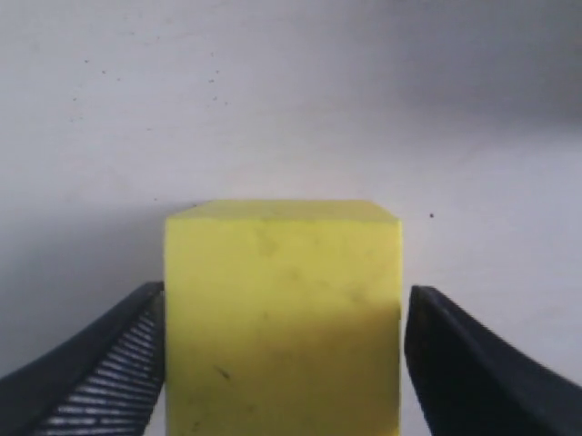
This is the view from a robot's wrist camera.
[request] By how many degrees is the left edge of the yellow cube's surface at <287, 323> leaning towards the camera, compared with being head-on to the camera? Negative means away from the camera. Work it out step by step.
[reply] Normal (right, down, forward): (-0.06, 0.07, -1.00)
Result: -4
